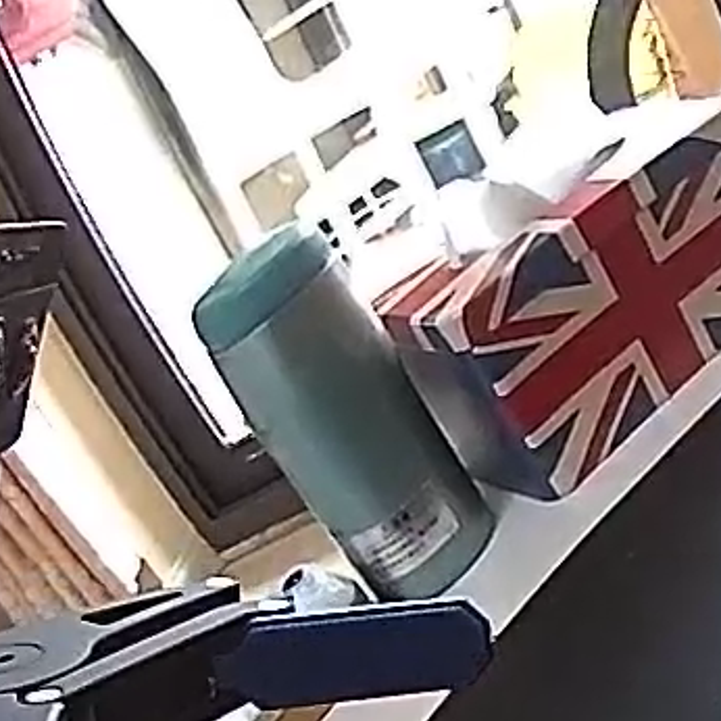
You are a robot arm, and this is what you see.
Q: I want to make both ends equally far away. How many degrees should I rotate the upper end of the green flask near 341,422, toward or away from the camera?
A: turn it 16° away from the camera
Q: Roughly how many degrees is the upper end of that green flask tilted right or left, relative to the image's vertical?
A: 31° left
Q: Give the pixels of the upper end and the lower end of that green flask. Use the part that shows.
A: 244,252 and 449,587
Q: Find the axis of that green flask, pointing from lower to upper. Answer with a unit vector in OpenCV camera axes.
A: x=-0.53, y=-0.81, z=-0.25
